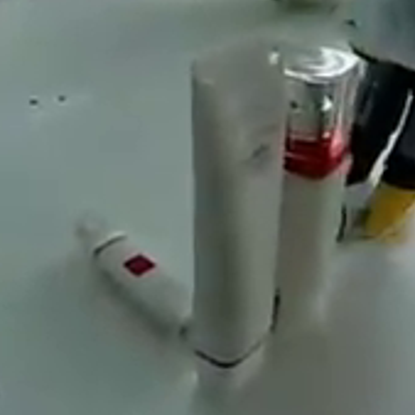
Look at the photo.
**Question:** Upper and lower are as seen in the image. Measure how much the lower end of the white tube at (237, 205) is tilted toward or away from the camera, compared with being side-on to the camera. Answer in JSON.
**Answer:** {"direction": "away", "degrees": 39}

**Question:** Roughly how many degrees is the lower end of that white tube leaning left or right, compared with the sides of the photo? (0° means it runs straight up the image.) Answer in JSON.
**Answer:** {"direction": "left", "degrees": 1}

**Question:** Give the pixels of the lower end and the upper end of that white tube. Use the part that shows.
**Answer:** (233, 367) and (238, 42)

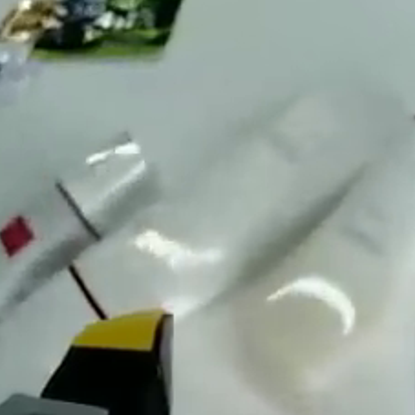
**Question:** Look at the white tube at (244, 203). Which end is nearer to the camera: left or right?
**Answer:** left

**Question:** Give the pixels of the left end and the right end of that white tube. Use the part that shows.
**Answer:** (101, 311) and (386, 92)

